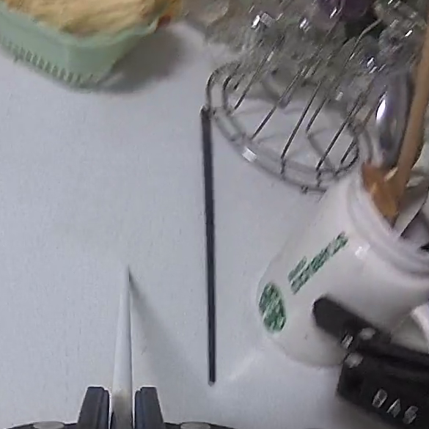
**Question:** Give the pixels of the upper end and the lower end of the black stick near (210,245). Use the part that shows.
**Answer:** (205,107) and (211,384)

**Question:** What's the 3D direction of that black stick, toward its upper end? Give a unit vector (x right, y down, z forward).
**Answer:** [-0.03, -0.78, 0.63]

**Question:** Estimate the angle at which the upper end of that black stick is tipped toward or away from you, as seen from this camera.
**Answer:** 39° away from me

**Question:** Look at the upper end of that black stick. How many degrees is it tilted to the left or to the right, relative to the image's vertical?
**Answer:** 1° to the left

